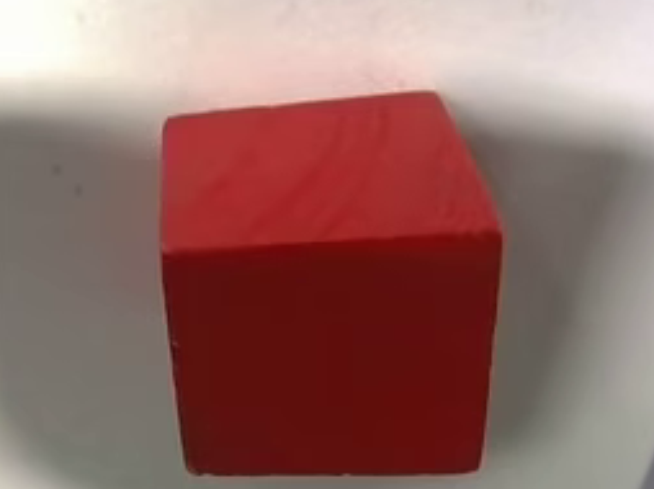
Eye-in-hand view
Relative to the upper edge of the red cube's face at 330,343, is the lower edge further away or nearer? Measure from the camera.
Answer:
Further away.
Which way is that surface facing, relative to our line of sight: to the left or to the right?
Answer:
Right.
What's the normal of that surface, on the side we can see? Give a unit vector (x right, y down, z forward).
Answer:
[0.12, 0.51, -0.85]
